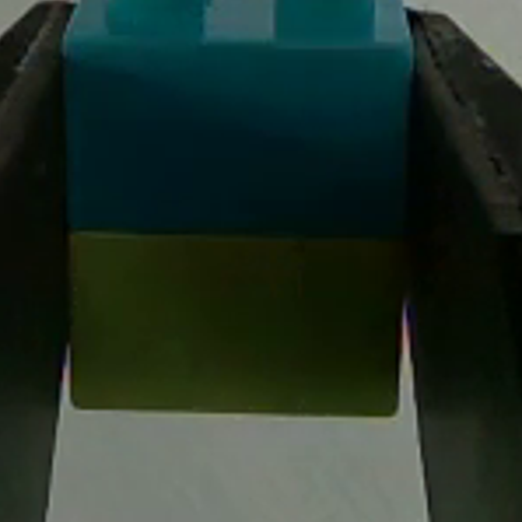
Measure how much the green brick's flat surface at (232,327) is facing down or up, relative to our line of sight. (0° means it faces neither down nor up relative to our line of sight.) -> down by 34°
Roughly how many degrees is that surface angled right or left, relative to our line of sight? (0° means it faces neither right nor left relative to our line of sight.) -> left by 3°
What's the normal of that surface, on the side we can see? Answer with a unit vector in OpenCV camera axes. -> x=-0.02, y=0.53, z=-0.85
